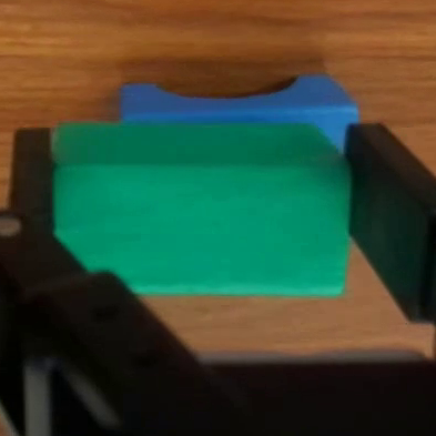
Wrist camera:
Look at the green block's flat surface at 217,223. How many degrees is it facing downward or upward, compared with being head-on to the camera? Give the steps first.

Normal (right, down, forward): (0.14, 0.14, -0.98)
Result: Downward by 8 degrees.

